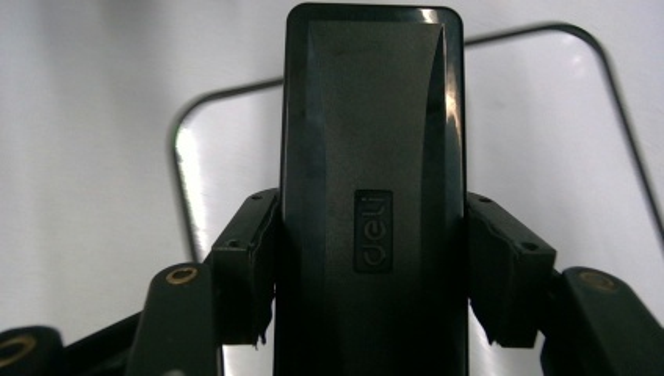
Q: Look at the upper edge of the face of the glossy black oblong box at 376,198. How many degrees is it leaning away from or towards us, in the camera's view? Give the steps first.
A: Normal (right, down, forward): (-0.01, -0.10, -0.99)
Result: away from us by 4 degrees
